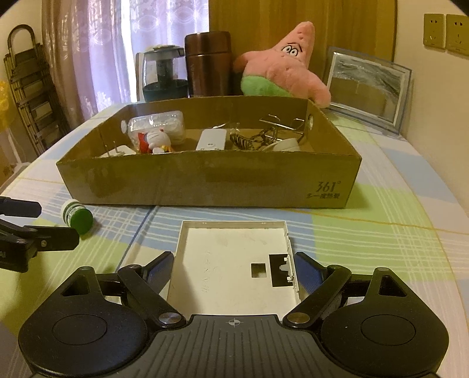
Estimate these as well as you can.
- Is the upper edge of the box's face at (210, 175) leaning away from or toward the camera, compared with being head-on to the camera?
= Toward.
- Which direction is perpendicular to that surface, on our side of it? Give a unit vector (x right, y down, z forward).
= [-0.04, 0.62, -0.79]
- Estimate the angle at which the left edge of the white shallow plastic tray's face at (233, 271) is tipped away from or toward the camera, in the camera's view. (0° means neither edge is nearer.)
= Away by 2°.
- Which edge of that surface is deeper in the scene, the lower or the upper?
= Upper.
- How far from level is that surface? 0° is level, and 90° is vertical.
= 4°.
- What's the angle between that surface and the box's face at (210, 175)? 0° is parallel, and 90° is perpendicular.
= 86°.
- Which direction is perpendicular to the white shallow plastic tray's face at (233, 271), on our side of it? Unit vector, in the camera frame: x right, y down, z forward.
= [-0.02, -0.74, -0.67]
